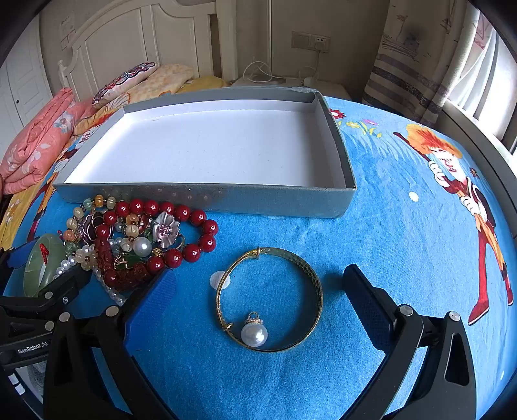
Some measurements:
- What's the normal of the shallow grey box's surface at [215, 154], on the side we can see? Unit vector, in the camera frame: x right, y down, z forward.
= (-0.02, -0.59, -0.81)
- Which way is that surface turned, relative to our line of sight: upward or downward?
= up
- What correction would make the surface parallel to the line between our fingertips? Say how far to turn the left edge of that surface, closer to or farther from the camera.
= turn it 1 degree closer to the camera
